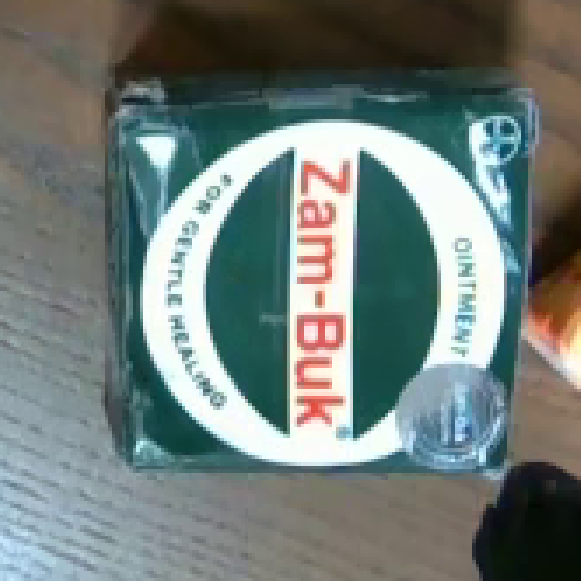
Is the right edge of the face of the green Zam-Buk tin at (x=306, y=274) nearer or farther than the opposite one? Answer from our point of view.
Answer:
farther
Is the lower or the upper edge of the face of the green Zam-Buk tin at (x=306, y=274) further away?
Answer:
lower
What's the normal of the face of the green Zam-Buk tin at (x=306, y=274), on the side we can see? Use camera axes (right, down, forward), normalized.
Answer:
[0.19, 0.30, -0.93]
